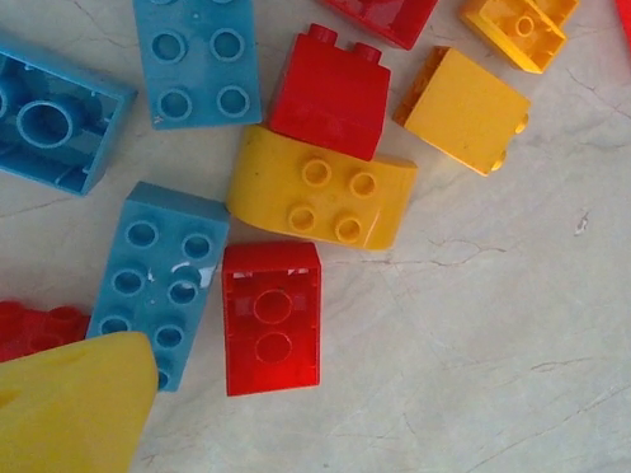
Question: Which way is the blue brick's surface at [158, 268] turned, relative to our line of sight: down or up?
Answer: Down

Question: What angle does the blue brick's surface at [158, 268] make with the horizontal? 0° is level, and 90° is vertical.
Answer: 2°

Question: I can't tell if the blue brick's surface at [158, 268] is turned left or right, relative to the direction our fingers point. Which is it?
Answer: Right

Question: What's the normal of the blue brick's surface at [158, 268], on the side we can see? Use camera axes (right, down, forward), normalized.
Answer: x=0.15, y=0.36, z=-0.92

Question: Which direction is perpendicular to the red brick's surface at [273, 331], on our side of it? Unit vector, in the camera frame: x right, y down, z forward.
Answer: x=0.14, y=0.34, z=-0.93

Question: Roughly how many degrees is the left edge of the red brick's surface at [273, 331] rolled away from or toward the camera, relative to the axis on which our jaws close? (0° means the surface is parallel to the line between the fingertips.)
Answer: 17° toward the camera

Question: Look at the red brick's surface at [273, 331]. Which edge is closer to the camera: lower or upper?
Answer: The upper edge

